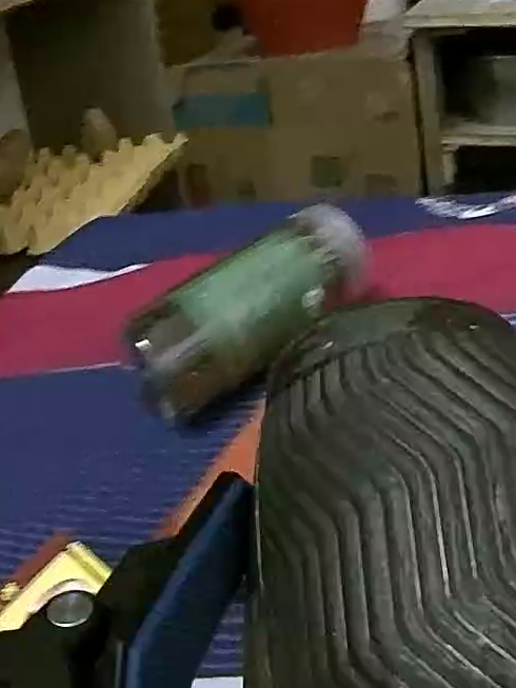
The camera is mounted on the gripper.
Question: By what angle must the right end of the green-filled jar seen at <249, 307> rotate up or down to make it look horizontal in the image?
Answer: Turn it down by 35°

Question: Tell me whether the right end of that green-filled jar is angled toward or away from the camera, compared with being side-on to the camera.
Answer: Away from the camera

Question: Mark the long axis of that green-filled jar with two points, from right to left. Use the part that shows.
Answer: <360, 231> and <140, 386>

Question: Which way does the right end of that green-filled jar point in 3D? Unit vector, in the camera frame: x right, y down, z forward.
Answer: x=0.74, y=-0.55, z=0.38

